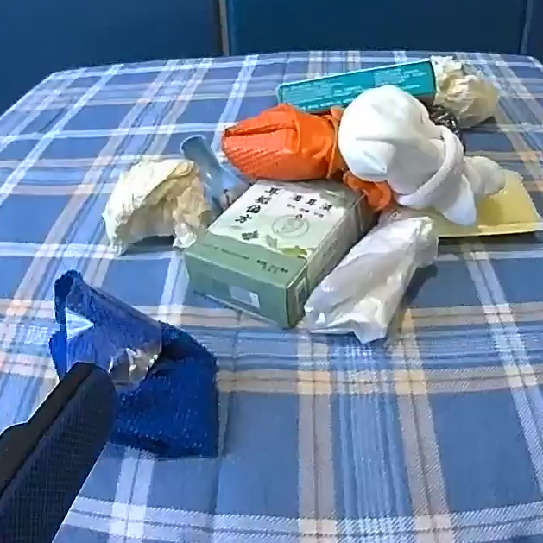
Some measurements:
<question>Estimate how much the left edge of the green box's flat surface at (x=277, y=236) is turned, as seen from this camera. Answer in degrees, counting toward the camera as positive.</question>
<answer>-6</answer>
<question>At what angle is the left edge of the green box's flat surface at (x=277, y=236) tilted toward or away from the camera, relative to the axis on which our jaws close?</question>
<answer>0°</answer>
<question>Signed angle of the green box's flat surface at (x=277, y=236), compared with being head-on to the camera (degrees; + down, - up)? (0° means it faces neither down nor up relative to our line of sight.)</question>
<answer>-52</answer>
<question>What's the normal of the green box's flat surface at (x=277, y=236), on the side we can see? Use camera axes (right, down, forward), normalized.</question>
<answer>x=-0.07, y=-0.74, z=-0.67</answer>
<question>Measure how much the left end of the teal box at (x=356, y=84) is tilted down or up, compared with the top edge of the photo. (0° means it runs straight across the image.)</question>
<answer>down by 13°</answer>
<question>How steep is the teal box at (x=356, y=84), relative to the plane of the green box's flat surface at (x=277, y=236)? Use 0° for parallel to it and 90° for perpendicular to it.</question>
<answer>15°</answer>
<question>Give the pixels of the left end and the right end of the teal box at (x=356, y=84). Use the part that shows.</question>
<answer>(x=279, y=103) and (x=433, y=68)</answer>
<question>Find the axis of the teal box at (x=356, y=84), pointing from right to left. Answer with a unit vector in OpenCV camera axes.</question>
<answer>x=-0.94, y=0.17, z=0.29</answer>
